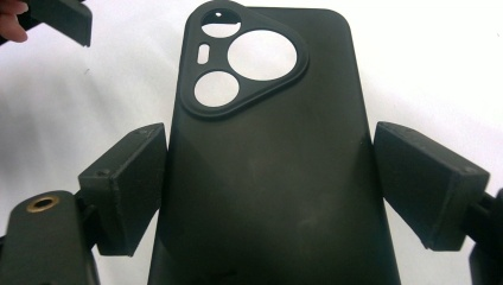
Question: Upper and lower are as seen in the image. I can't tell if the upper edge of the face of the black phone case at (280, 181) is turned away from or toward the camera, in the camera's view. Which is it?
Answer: away from the camera

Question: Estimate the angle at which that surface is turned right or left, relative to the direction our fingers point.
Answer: 1° left

